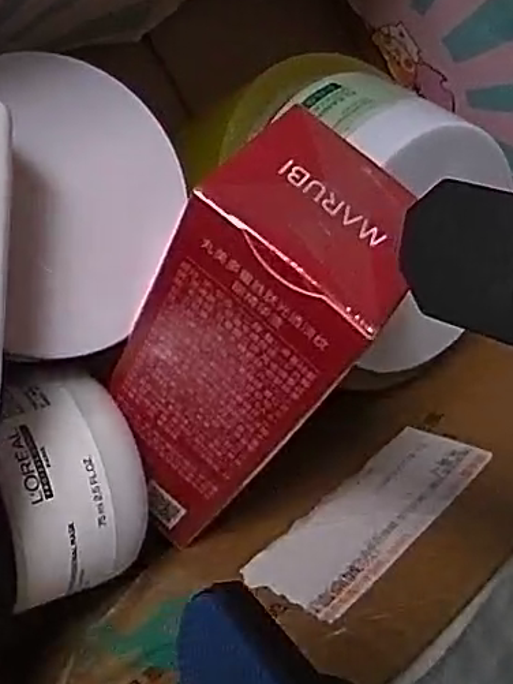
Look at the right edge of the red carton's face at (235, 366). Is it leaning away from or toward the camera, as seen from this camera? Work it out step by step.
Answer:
Normal (right, down, forward): (-0.41, 0.52, -0.74)
Result: toward
